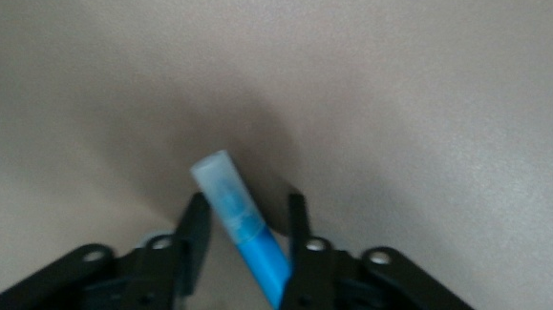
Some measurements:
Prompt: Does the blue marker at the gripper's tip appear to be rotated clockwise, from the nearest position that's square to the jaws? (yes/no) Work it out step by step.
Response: Ends: upper column 205, row 157; lower column 288, row 299
Axis, lower to upper (right, down, forward): [-0.50, -0.85, -0.18]
Fingers: [-0.01, -0.30, 0.95]
Result: No

